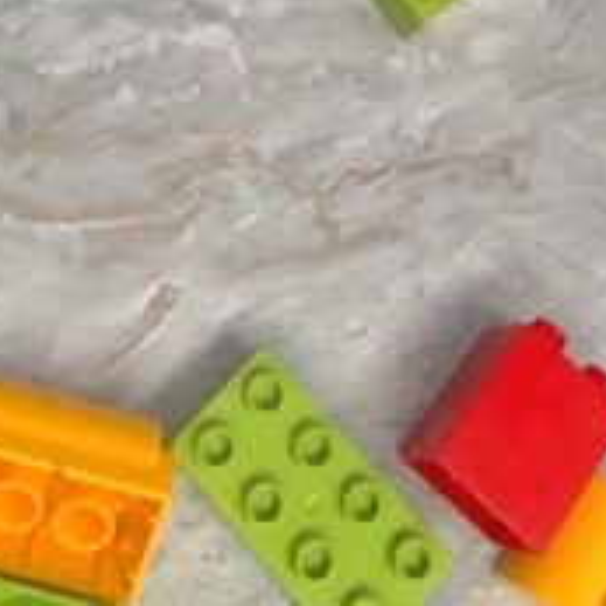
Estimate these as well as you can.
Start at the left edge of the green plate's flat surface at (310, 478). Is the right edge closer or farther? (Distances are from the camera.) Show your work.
Normal (right, down, forward): (0.17, -0.06, -0.98)
Result: farther
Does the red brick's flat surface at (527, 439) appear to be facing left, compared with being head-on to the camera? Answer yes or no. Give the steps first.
Normal (right, down, forward): (0.21, -0.06, -0.98)
Result: no
